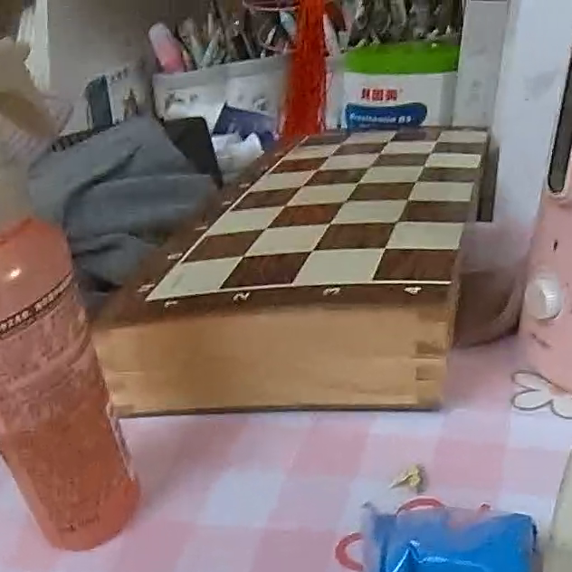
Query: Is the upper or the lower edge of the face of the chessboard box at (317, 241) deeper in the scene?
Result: Upper.
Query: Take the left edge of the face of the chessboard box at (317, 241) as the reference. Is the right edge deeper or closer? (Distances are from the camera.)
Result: Closer.
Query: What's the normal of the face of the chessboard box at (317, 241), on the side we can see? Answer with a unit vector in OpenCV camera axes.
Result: (-0.14, -0.89, -0.44)
